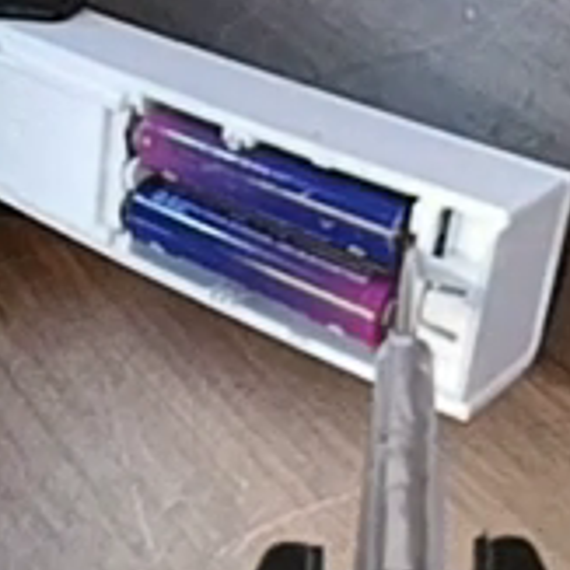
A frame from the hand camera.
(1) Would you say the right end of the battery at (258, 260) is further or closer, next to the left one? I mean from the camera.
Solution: Closer.
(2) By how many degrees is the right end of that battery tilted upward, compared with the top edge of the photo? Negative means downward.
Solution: -23
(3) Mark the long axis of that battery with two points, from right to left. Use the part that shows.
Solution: (391, 316) and (125, 201)
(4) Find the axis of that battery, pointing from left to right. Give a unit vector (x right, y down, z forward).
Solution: (0.81, 0.35, -0.47)
